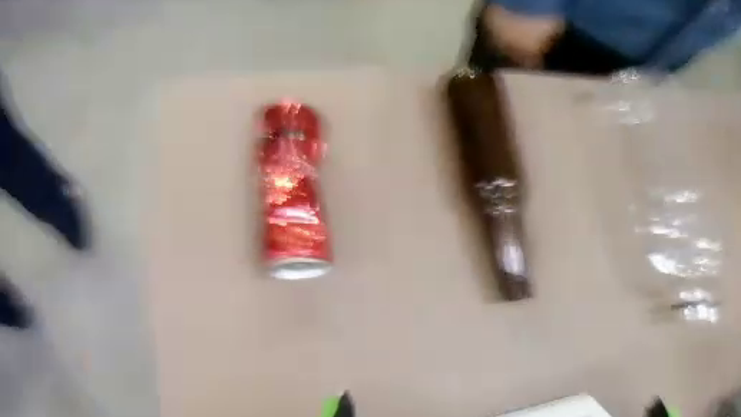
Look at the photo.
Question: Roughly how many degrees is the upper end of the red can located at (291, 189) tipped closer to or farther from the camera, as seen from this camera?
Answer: farther by 22°

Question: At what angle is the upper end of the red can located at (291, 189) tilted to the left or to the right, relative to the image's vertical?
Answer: left by 3°

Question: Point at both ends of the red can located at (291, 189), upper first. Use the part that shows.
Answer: (288, 99) and (298, 279)

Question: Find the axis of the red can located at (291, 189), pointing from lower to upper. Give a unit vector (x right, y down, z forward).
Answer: [-0.11, -0.94, 0.32]

